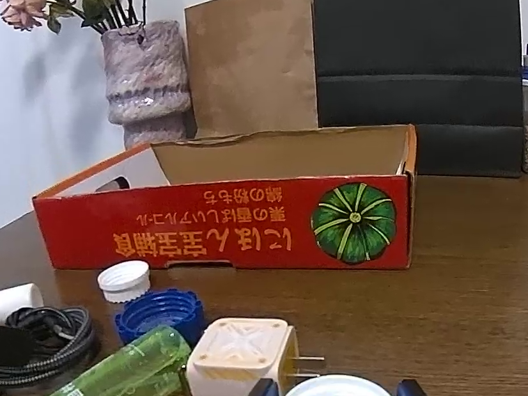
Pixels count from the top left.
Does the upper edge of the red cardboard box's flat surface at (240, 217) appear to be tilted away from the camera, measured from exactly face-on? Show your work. Normal (right, down, forward): x=-0.27, y=0.35, z=-0.89
Result: no
